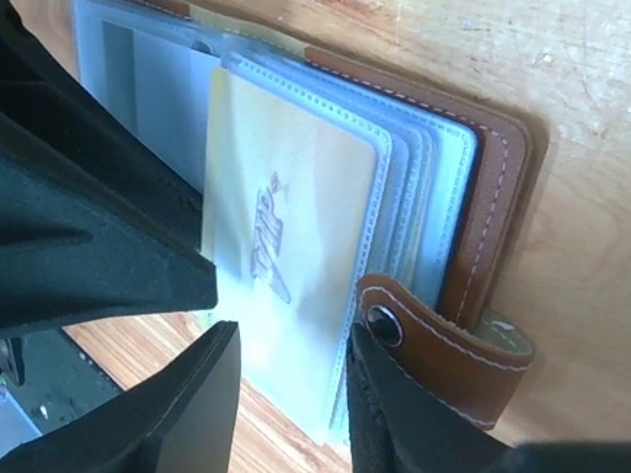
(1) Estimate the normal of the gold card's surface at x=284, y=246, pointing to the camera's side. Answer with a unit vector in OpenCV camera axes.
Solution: x=-0.69, y=0.31, z=-0.66
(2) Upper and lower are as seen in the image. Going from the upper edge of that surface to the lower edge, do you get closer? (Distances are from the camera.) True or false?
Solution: False.
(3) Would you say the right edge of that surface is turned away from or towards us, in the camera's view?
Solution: Towards.
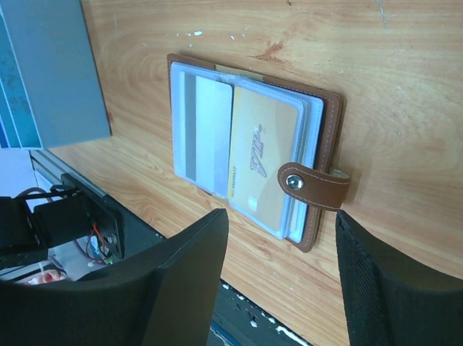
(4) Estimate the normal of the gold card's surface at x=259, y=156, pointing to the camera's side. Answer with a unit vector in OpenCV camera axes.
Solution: x=-0.77, y=0.24, z=-0.59
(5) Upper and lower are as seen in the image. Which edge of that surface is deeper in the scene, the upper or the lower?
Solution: Lower.
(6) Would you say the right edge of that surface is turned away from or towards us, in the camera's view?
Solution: Towards.
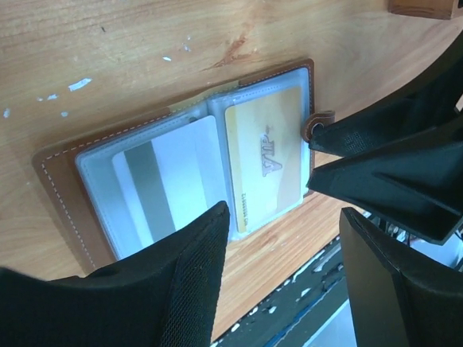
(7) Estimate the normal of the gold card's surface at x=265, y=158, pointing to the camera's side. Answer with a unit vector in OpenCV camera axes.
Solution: x=0.57, y=0.39, z=-0.72
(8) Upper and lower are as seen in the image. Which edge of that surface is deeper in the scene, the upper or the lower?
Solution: Lower.
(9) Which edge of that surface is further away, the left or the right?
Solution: Right.
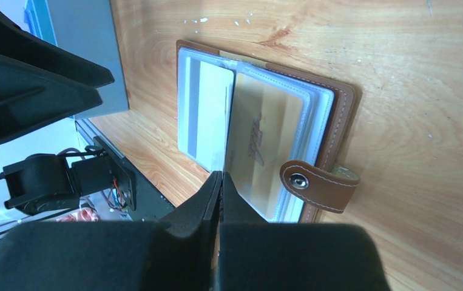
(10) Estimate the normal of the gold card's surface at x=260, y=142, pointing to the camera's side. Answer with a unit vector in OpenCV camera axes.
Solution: x=-0.77, y=0.22, z=-0.60
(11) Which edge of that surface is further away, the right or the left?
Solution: Left.
